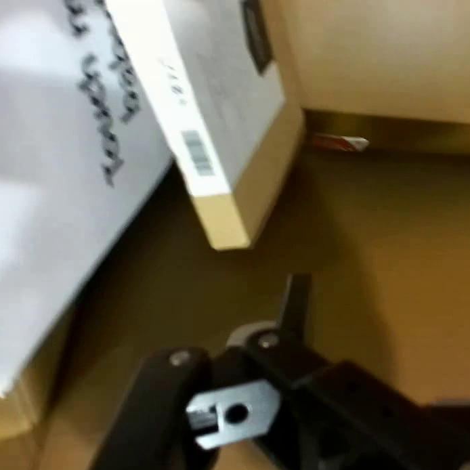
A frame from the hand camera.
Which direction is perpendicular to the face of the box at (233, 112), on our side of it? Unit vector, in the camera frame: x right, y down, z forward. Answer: x=0.90, y=0.02, z=-0.43
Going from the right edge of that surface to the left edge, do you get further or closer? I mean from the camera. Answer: Closer
